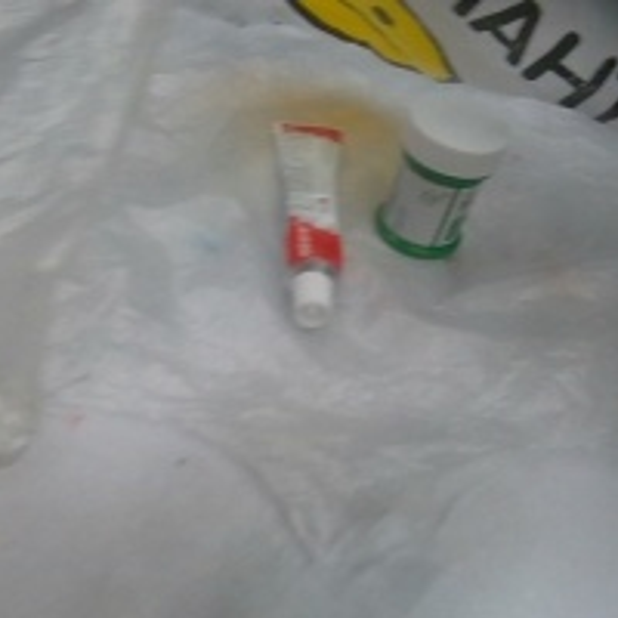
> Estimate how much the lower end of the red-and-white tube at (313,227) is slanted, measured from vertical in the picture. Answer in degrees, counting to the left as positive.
-2
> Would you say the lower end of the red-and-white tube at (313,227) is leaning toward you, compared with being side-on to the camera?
yes
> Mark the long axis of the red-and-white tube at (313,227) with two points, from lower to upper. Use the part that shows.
(317,326) and (308,123)
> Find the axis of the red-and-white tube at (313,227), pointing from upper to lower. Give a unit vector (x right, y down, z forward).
(0.02, 0.70, -0.71)
